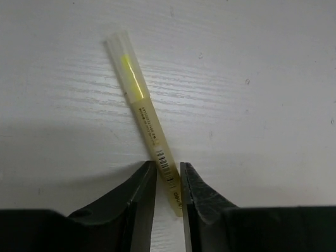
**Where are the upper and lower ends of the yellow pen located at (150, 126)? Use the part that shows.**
(114, 33) and (185, 214)

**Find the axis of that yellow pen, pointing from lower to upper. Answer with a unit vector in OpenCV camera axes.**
(-0.36, -0.93, -0.07)

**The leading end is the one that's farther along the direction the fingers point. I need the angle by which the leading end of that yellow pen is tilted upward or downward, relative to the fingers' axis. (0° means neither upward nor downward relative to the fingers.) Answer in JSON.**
{"direction": "up", "degrees": 47}

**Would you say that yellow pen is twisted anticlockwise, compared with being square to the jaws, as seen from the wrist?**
yes

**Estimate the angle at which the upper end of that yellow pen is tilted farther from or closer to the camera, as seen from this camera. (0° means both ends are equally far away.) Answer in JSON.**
{"direction": "closer", "degrees": 3}

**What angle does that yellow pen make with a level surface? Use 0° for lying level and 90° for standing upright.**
3 degrees

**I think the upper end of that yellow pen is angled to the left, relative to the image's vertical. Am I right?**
yes

